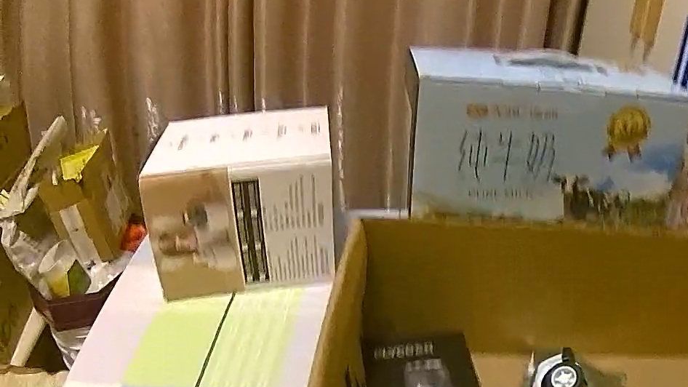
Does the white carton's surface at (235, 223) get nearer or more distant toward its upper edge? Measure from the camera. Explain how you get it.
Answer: Normal (right, down, forward): [0.08, 0.44, -0.89]
Result: Nearer
